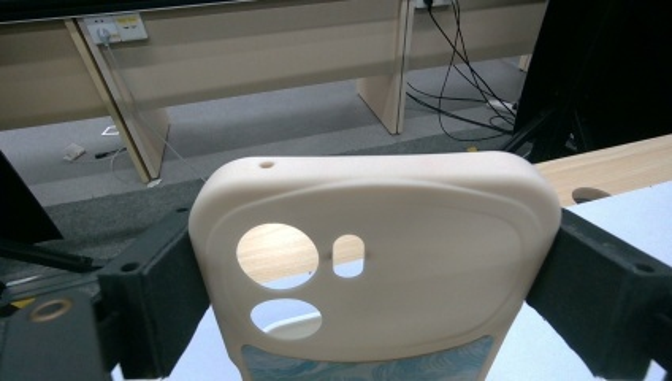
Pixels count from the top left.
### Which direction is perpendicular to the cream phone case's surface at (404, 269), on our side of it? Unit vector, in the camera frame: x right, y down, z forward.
[0.01, 0.43, -0.90]

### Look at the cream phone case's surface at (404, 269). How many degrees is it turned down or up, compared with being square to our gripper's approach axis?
8 deg down.

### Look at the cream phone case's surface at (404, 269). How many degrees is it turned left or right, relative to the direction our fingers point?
1 deg right.

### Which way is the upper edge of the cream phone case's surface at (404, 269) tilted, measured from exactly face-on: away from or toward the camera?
Toward the camera.

